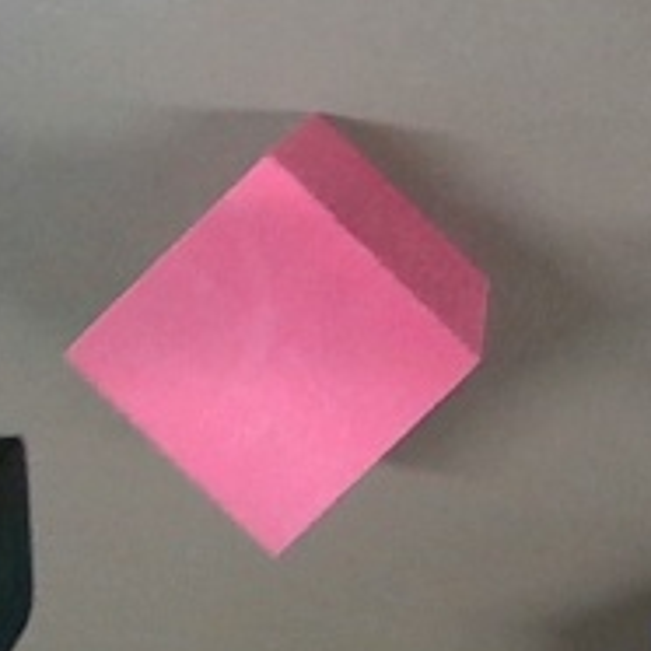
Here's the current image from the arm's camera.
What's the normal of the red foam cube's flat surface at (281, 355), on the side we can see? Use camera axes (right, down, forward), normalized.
x=-0.14, y=0.30, z=-0.94

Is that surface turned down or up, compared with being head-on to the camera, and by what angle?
19° down

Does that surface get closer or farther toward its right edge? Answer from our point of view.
closer

